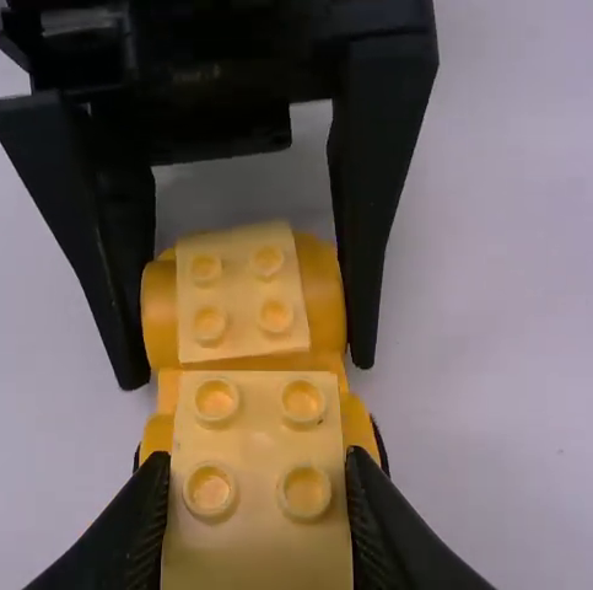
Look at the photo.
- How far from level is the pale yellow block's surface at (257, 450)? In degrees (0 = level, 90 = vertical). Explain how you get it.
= Normal (right, down, forward): [0.03, -0.57, -0.82]
Up: [0.00, -0.46, -0.89]
Result: 8°
